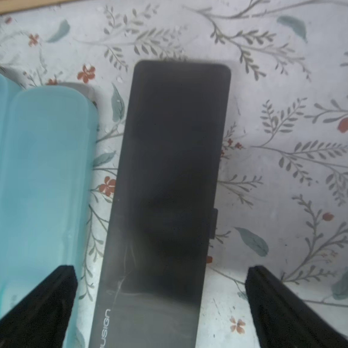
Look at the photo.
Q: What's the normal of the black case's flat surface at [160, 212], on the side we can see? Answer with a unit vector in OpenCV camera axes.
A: (-0.09, -0.06, -0.99)
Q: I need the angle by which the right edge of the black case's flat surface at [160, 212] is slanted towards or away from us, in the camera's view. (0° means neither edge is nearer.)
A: 9° towards.
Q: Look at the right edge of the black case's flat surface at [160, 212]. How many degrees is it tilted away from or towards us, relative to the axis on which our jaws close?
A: 9° towards.
